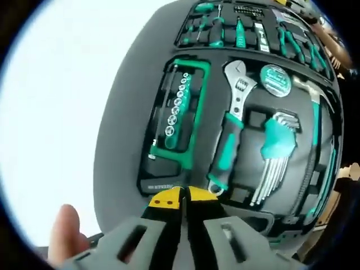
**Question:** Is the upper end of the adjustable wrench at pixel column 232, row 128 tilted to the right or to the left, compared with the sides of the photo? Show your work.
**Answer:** Ends: upper column 241, row 60; lower column 212, row 194
Result: to the right

